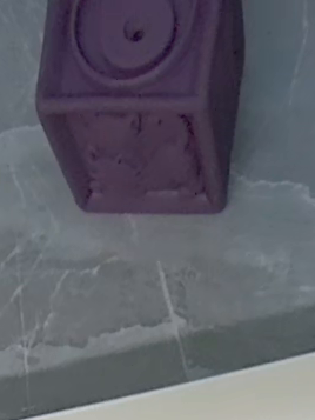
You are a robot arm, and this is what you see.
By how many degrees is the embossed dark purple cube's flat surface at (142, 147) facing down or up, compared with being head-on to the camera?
57 deg down
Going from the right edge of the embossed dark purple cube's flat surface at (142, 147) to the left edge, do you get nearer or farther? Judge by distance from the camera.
farther
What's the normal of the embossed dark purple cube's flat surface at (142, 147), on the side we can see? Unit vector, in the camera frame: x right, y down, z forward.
(-0.13, 0.86, -0.49)
